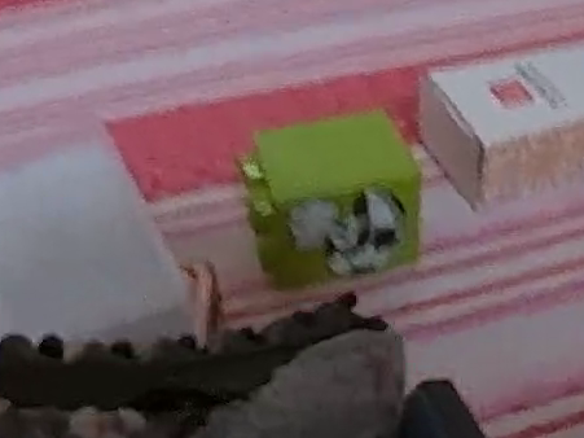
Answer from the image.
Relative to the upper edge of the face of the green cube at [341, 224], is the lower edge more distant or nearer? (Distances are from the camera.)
more distant
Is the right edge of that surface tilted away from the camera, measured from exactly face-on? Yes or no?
yes
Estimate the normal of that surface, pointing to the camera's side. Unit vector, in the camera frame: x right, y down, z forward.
x=0.20, y=0.60, z=-0.78
